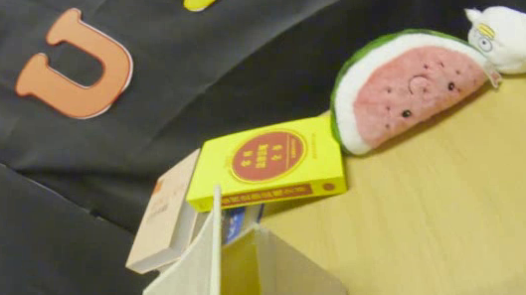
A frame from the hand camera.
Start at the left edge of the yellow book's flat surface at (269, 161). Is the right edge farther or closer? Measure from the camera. Closer.
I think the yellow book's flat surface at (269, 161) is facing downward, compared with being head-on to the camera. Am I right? No.
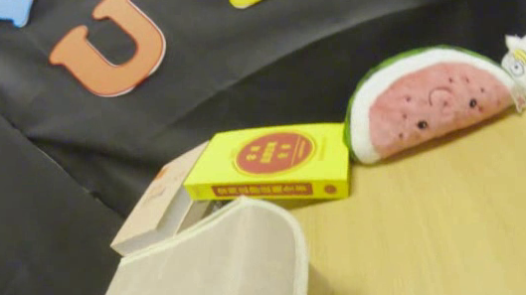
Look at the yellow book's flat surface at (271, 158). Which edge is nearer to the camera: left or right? The right edge.
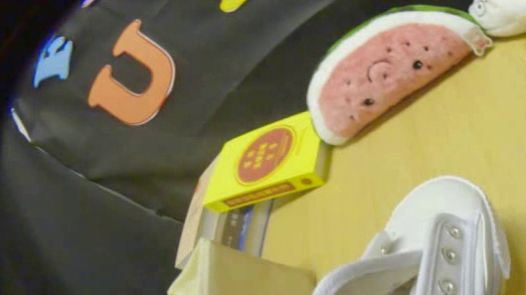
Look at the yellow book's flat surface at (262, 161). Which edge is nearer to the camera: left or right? The right edge.
